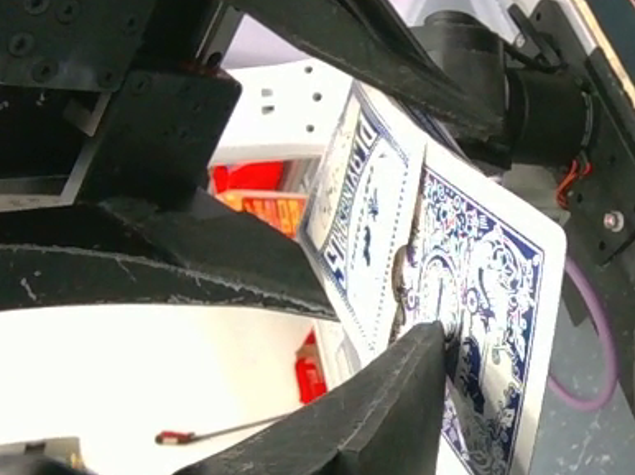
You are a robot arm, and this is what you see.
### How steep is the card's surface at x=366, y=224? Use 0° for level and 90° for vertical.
4 degrees

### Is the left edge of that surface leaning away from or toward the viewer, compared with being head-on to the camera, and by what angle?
70 degrees away

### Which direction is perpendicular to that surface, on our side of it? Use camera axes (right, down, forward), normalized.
(-0.96, -0.05, -0.28)

